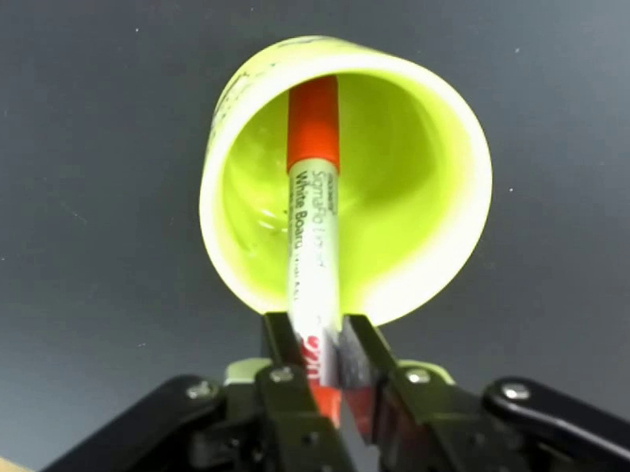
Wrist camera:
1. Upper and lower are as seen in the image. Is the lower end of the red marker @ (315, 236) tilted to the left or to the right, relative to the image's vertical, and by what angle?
Right by 1°.
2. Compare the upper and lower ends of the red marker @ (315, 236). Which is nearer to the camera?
Lower.
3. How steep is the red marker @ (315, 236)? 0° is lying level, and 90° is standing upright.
52°.
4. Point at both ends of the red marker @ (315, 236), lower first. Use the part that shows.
(317, 388) and (312, 77)
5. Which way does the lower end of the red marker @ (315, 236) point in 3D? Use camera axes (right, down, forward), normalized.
[0.02, 0.88, -0.48]
